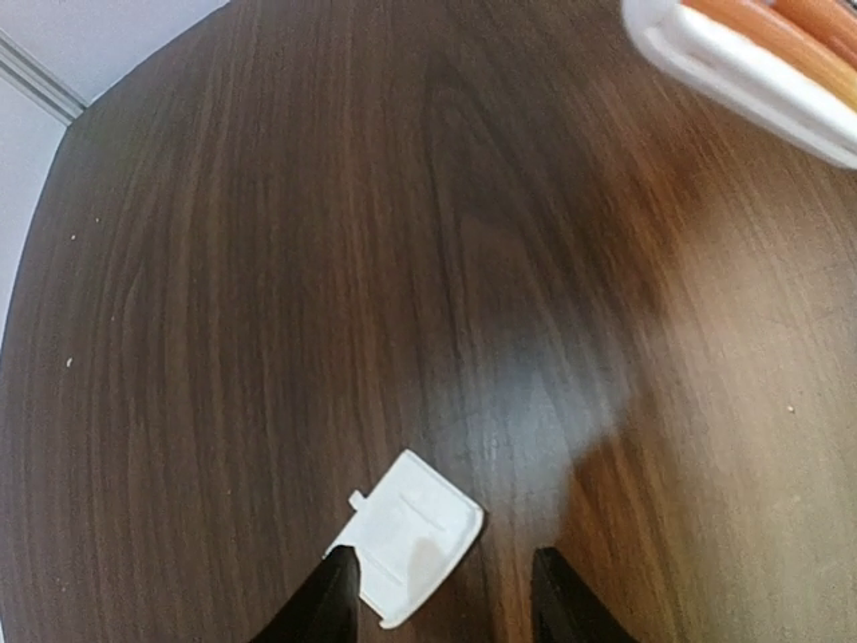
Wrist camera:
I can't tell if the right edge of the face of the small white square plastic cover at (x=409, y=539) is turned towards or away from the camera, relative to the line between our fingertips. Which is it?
Towards.
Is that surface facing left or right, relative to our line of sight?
Left.
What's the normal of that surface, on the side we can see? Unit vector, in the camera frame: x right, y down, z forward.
[-0.32, -0.33, -0.89]
